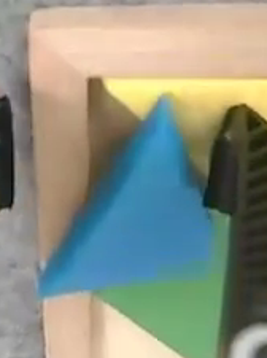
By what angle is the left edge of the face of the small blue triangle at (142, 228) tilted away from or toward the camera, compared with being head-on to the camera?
15° toward
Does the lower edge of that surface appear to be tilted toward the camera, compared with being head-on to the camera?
no
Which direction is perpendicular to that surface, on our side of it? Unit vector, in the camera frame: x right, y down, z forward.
x=0.20, y=0.58, z=-0.79
